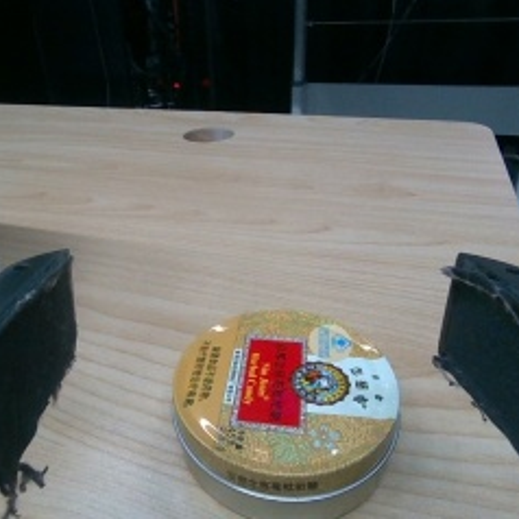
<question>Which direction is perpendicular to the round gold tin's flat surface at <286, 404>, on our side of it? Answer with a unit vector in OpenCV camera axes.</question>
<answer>(-0.02, -0.84, -0.54)</answer>
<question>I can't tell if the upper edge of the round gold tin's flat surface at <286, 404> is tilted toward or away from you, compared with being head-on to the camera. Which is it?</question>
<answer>Away from me.</answer>
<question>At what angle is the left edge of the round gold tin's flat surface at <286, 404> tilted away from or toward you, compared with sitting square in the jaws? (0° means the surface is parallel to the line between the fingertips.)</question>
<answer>5 degrees away from me.</answer>
